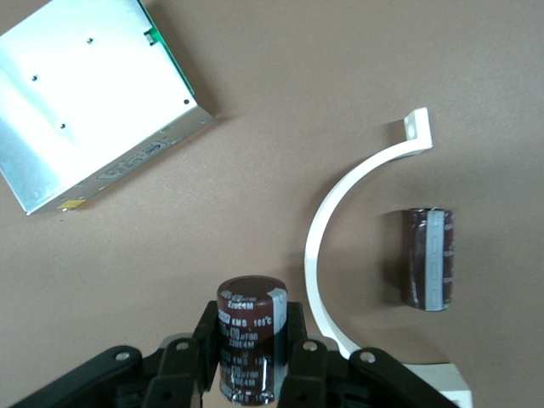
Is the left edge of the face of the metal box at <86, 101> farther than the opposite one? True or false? true
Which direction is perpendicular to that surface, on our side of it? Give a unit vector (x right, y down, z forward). (-0.08, 0.06, -0.99)
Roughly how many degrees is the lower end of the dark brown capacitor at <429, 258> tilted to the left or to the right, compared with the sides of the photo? 3 degrees left
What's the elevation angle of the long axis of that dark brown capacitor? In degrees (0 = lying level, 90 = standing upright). 1 degree
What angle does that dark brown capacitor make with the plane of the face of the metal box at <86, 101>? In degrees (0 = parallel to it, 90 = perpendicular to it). 0 degrees
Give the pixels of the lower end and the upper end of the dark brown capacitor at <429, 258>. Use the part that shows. <426, 310> and <431, 208>
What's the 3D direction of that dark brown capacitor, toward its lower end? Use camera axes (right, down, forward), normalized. (-0.01, 1.00, 0.07)
